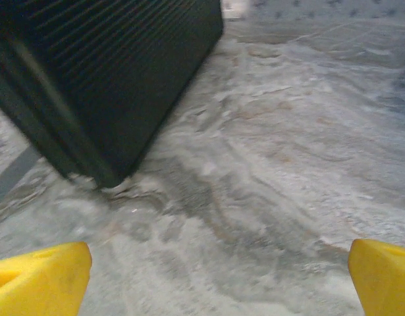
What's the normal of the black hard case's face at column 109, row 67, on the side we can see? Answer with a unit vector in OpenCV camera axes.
(0.92, 0.17, -0.36)
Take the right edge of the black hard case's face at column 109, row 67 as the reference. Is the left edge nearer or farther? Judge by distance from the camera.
nearer
